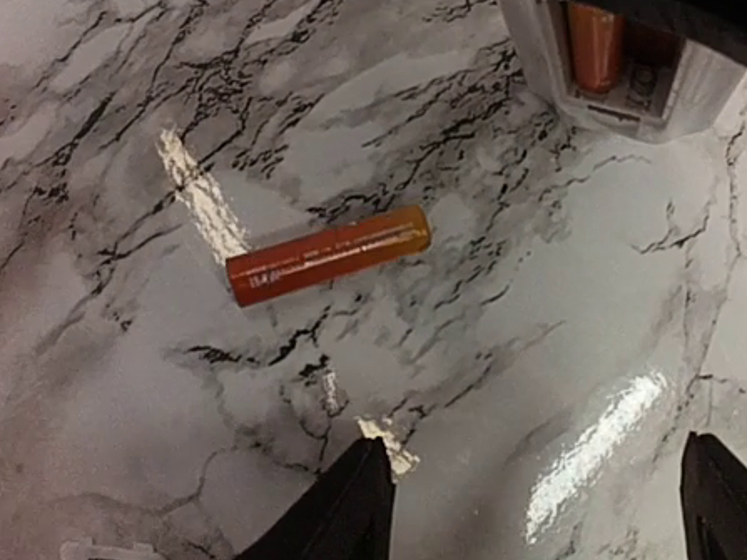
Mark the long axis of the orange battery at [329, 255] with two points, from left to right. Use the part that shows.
[231, 286] and [428, 224]
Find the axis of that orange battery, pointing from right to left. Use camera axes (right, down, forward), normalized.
[-0.94, 0.32, -0.15]
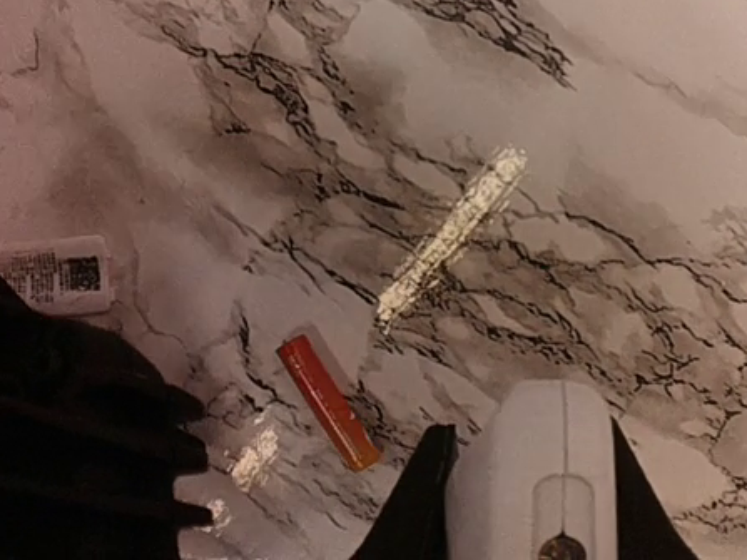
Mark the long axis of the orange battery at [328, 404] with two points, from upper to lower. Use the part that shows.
[288, 340] and [370, 466]
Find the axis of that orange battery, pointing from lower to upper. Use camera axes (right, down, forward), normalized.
[-0.51, -0.86, 0.05]
